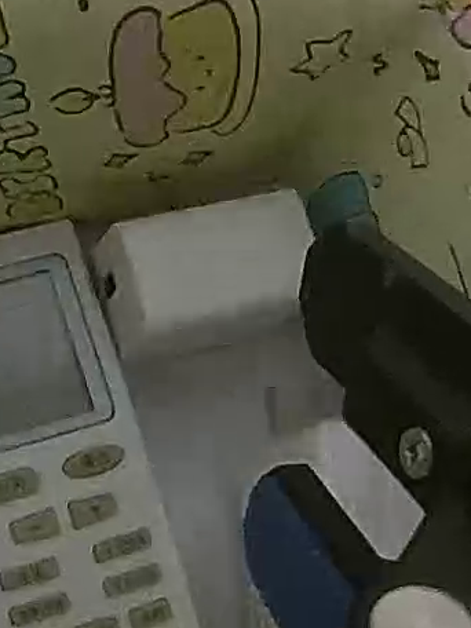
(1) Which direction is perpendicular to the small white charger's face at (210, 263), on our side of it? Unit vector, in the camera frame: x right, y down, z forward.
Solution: [0.39, -0.19, -0.90]
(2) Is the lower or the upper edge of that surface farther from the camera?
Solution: The upper edge.
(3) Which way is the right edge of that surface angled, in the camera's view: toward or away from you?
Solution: Away from me.
